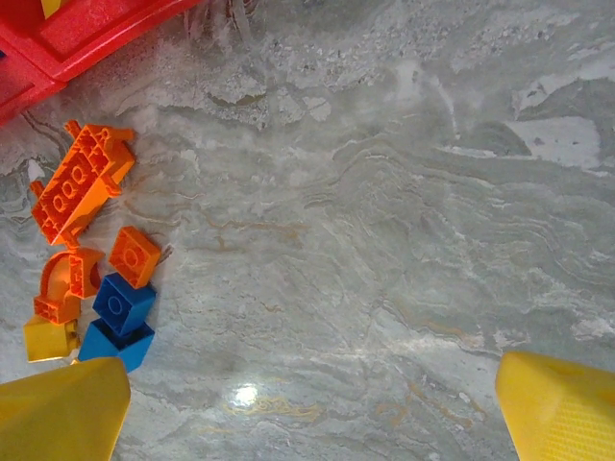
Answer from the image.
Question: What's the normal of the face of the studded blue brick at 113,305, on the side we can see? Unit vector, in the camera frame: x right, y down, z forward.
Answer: (-0.32, 0.15, -0.94)

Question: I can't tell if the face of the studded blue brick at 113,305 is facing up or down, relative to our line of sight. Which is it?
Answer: down

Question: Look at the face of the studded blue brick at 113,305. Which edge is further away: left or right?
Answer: left

